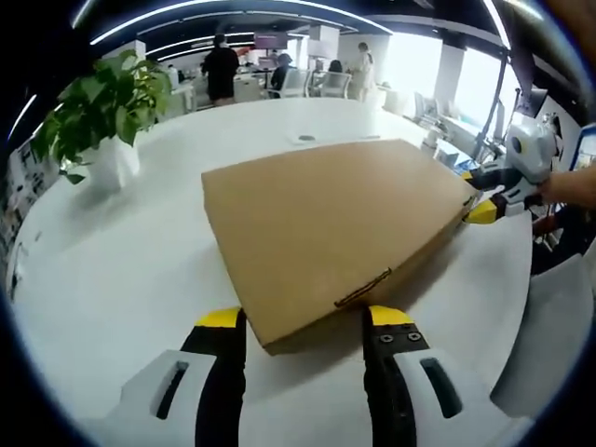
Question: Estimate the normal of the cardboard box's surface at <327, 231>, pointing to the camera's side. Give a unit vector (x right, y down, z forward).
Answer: (0.03, -0.68, -0.73)

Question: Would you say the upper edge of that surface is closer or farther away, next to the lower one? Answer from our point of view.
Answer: farther away

